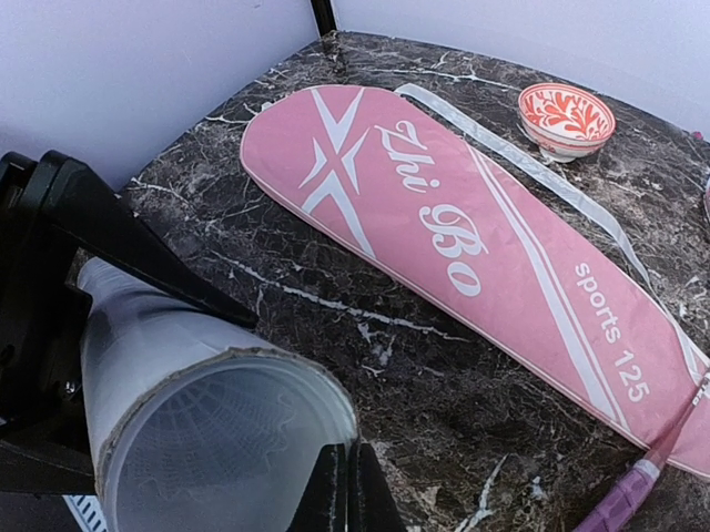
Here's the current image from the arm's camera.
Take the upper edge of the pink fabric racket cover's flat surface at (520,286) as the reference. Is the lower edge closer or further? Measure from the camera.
closer
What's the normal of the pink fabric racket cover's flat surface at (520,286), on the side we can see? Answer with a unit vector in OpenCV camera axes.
[-0.20, -0.51, -0.84]
